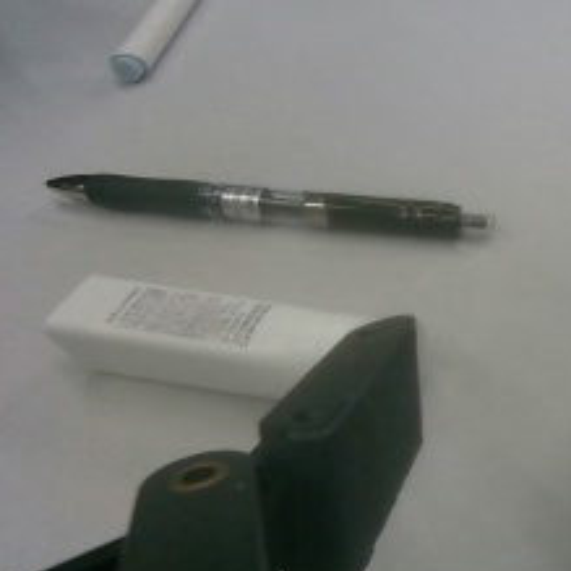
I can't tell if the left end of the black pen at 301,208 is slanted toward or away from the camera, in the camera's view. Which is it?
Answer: away
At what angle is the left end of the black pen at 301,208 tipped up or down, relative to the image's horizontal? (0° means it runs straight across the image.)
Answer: up by 5°
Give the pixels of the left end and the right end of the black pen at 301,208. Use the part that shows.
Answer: 48,187 and 491,223
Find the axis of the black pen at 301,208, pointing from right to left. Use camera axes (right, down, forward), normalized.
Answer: x=-0.90, y=-0.07, z=0.44
